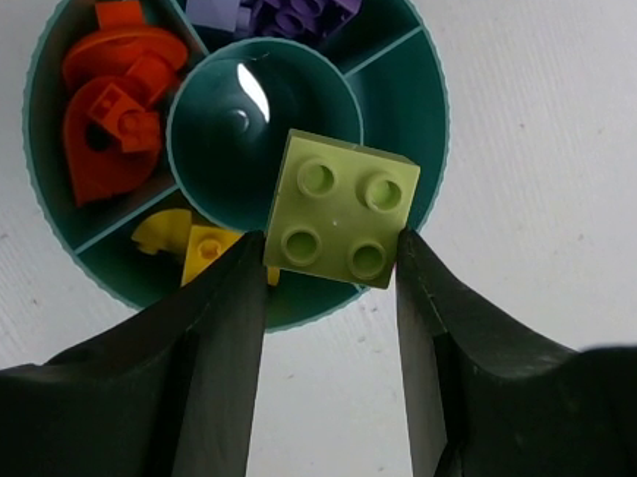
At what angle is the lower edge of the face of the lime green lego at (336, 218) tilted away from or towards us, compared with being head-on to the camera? away by 13 degrees
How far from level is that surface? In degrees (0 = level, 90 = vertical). 12 degrees
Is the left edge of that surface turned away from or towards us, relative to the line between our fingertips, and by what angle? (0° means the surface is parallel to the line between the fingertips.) towards by 6 degrees
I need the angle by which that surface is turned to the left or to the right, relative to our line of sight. right by 5 degrees
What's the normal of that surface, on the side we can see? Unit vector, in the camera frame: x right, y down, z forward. (0.05, 0.25, -0.97)
